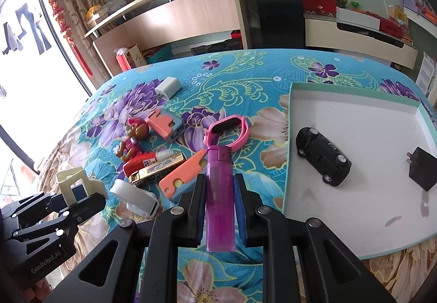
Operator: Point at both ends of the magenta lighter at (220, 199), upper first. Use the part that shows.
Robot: (220, 145) and (220, 252)
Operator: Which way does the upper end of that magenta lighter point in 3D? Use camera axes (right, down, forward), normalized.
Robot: [0.00, -0.94, 0.35]
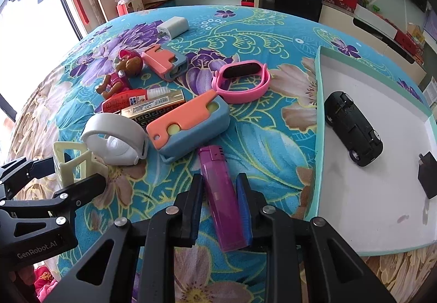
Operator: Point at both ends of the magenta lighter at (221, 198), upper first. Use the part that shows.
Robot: (211, 145) and (233, 250)
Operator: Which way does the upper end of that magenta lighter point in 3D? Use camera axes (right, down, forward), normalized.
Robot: [-0.19, -0.89, 0.41]
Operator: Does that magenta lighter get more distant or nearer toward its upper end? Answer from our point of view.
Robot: more distant
